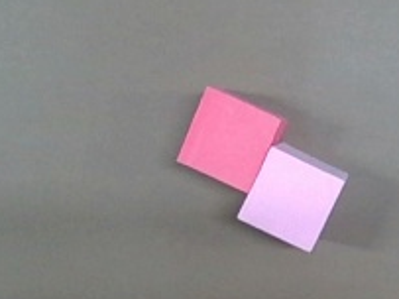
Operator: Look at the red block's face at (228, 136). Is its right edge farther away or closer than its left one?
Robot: Closer
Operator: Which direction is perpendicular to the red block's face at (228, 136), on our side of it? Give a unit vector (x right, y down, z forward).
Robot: [-0.24, 0.05, -0.97]
